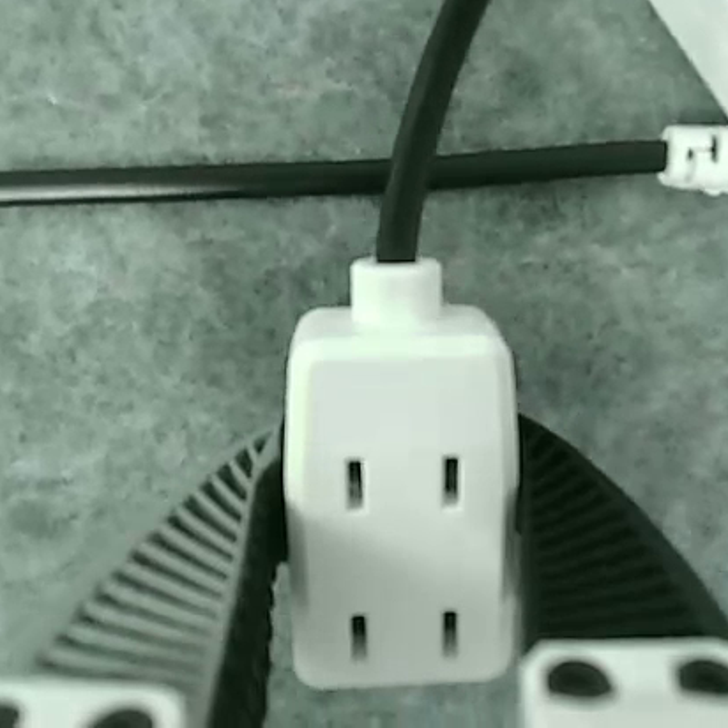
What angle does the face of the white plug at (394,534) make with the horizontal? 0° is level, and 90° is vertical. 5°
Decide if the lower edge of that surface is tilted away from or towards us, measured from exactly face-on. away from us
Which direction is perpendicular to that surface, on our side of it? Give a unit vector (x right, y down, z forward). (-0.01, 0.21, -0.98)
